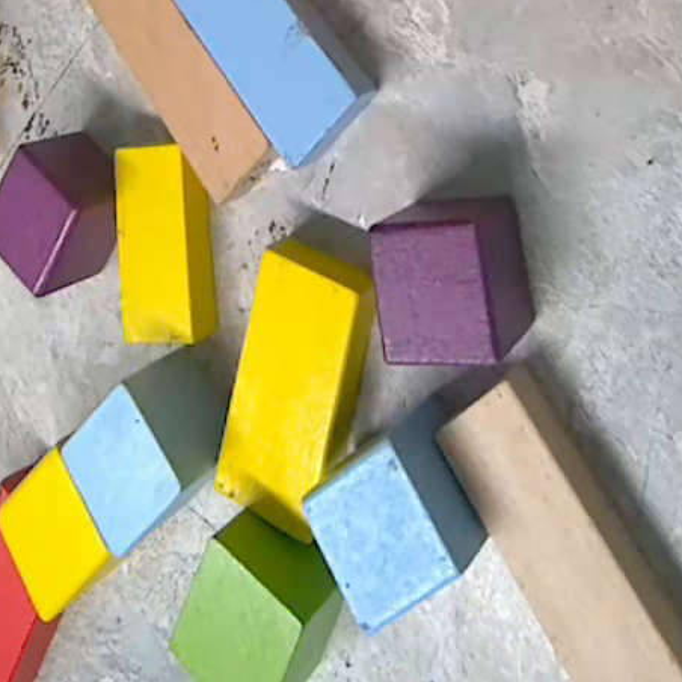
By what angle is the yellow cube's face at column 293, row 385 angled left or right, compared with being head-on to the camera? 30 deg left.
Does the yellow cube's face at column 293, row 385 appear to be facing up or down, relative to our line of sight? Down.
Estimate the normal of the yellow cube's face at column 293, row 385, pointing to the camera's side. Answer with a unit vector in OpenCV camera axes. x=-0.44, y=0.25, z=-0.86
